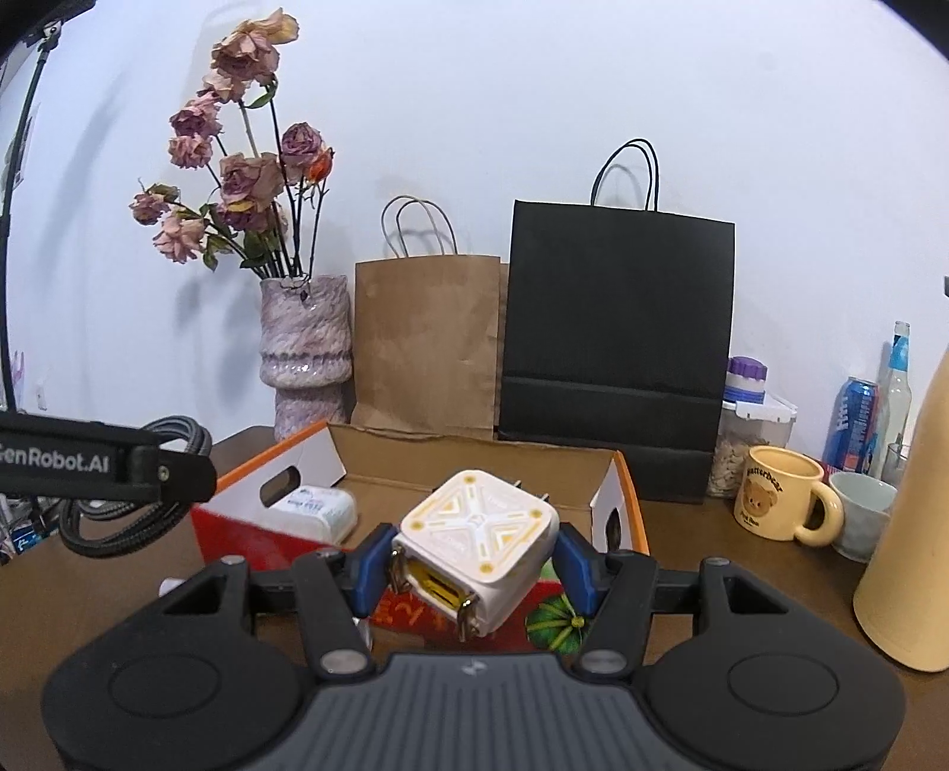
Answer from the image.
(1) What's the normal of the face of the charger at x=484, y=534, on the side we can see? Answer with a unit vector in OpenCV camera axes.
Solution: [0.00, -0.85, -0.52]
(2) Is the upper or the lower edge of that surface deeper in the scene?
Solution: upper
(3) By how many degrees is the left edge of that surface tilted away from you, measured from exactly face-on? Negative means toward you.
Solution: -1
